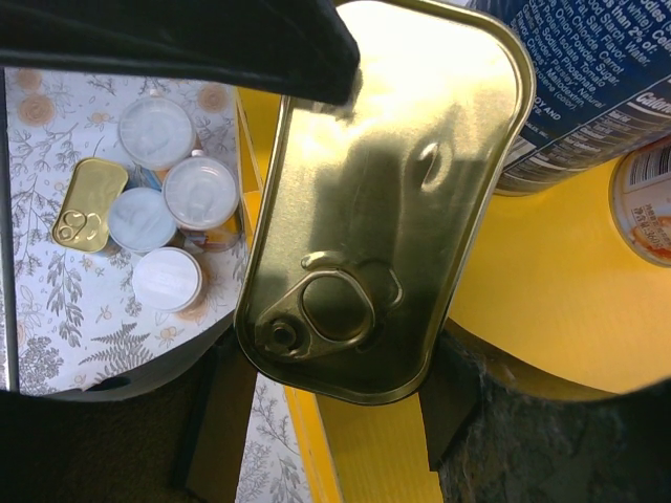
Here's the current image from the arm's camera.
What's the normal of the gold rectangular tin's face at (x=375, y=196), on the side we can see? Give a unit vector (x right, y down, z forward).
(-0.10, 0.24, -0.97)

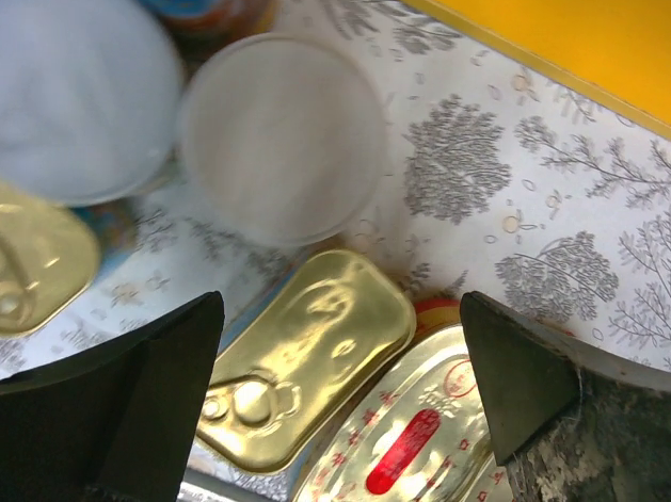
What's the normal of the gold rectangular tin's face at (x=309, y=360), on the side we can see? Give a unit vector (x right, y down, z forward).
(0.20, 0.18, -0.96)

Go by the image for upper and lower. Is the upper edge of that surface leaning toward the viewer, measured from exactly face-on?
Yes.

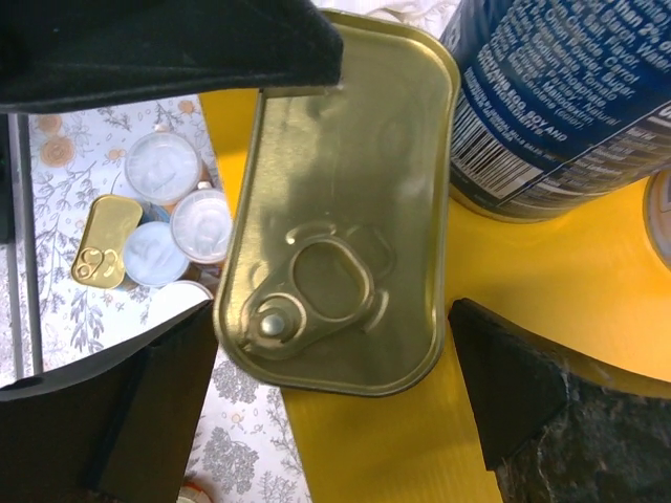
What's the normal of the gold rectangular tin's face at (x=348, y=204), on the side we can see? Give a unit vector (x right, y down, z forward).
(0.13, -0.18, -0.98)

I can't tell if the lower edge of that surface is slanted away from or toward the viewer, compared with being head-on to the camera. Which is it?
Toward the viewer.

